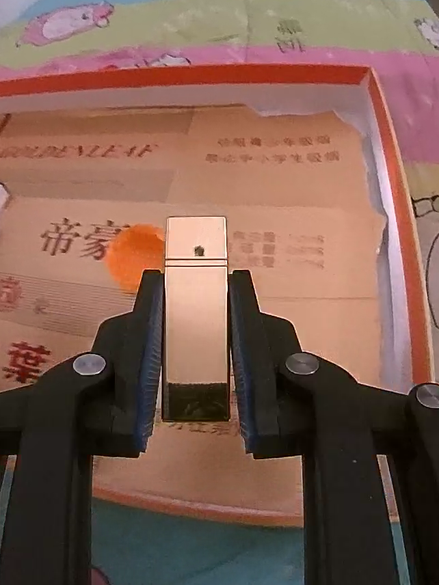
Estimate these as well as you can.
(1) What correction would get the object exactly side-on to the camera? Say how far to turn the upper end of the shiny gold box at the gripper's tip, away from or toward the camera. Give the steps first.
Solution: Ends: upper (198,215); lower (195,423)
Axis, lower to upper (right, down, forward): [-0.01, -0.95, 0.30]
Result: turn it 15 deg toward the camera
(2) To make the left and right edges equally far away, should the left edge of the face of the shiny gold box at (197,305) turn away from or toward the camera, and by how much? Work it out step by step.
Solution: Normal (right, down, forward): [-0.02, -0.33, -0.94]
Result: turn it 4 deg toward the camera
